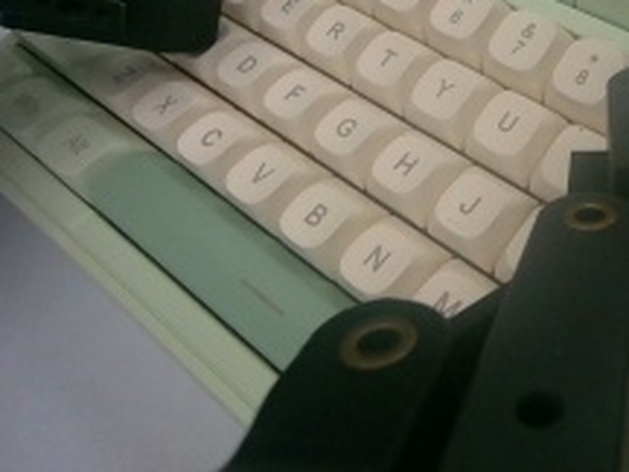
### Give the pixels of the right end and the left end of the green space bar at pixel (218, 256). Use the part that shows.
(319, 340) and (105, 162)

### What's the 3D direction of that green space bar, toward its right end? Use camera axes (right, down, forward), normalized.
(0.61, 0.49, -0.62)

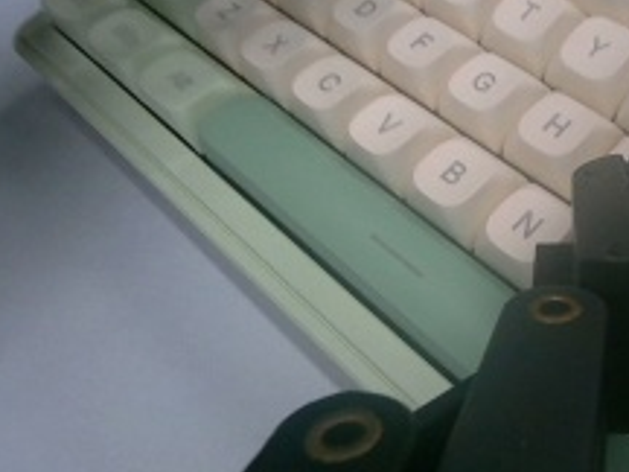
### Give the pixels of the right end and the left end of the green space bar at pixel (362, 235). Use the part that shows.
(493, 348) and (215, 109)

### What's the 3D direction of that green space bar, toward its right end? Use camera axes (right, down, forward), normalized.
(0.56, 0.54, -0.62)

